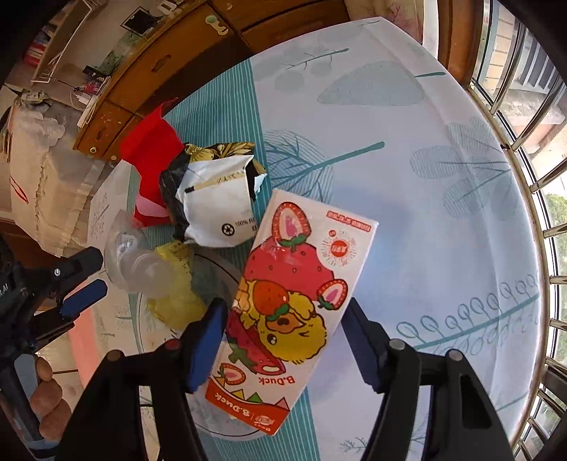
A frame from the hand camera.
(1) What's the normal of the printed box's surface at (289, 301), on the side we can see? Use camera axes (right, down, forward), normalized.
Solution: (-0.29, -0.16, -0.94)
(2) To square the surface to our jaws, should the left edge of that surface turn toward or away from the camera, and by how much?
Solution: turn it toward the camera by 17°
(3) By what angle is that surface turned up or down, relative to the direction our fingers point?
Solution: up by 21°
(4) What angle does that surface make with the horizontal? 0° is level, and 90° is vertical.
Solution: 7°
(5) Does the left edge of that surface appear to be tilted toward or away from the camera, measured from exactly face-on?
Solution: away from the camera
